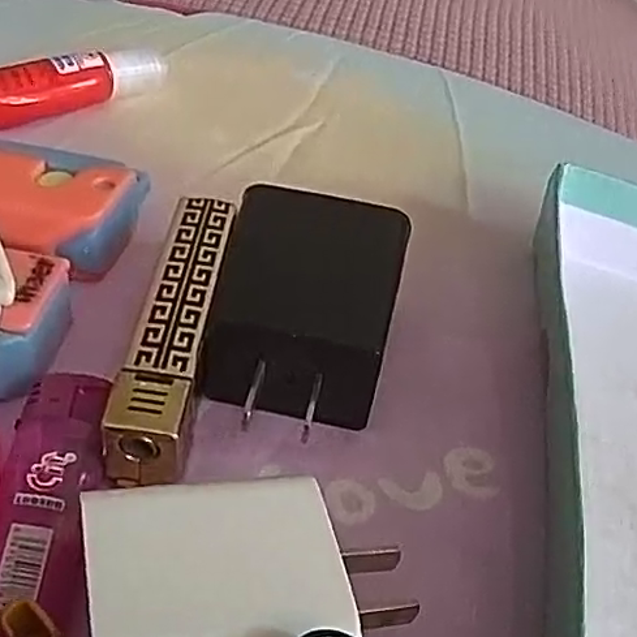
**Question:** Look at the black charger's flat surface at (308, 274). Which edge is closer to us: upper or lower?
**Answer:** Lower.

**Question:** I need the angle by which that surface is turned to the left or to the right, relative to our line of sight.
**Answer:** Right by 9 deg.

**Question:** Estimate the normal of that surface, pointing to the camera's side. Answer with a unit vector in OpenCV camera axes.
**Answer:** (0.12, -0.69, -0.71)

